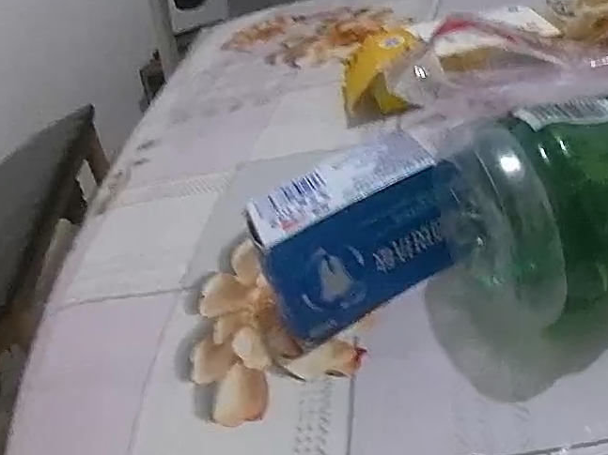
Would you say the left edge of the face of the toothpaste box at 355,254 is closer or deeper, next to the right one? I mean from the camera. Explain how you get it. Normal (right, down, forward): [0.25, 0.42, -0.87]
Result: closer
